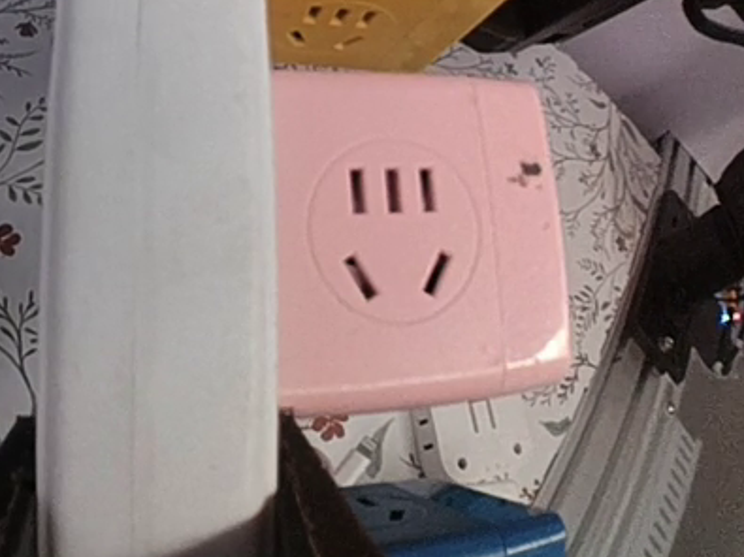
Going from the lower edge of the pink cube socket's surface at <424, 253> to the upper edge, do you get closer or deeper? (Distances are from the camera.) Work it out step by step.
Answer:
Normal (right, down, forward): x=0.34, y=-0.10, z=-0.93
Result: deeper
